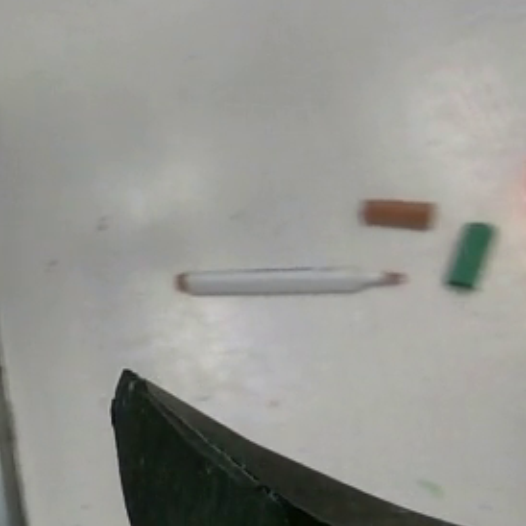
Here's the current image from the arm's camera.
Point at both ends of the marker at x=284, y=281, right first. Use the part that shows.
x=406, y=278 and x=175, y=284
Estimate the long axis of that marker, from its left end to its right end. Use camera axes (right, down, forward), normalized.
[0.97, -0.04, -0.22]
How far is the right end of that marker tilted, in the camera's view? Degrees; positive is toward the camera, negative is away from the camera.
12
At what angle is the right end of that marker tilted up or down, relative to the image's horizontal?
2 degrees up
